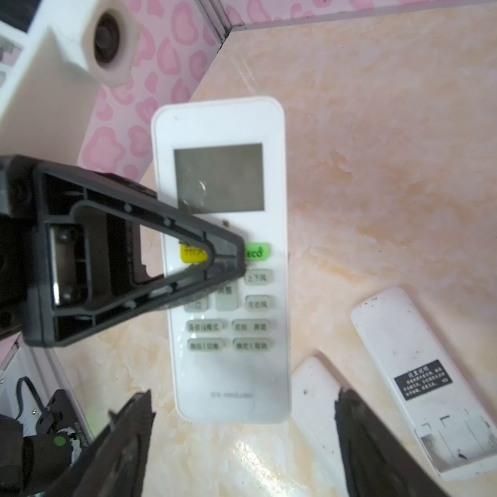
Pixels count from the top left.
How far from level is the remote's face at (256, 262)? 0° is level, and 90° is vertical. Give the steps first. Normal (right, down, forward): [-0.09, 0.14, -0.99]
Up: [-0.47, -0.37, -0.80]
Result: 39°
